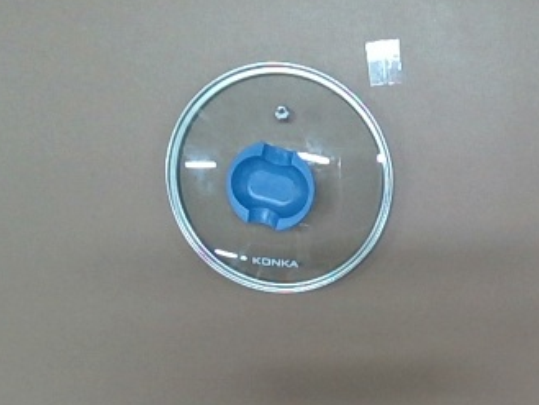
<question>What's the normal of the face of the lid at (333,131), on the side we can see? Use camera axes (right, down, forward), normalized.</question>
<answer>[-0.14, 0.11, -0.98]</answer>
